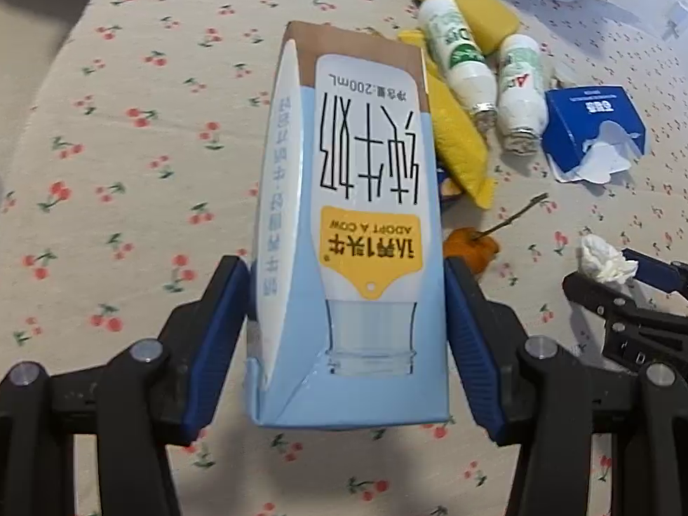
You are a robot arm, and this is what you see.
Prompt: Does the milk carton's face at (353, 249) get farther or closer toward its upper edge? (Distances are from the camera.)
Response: Farther.

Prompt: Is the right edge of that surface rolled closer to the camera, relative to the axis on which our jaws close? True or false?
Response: False.

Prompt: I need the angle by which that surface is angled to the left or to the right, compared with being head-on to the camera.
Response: 17 degrees right.

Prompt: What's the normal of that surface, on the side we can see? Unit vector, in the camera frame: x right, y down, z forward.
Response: [0.26, -0.21, -0.94]

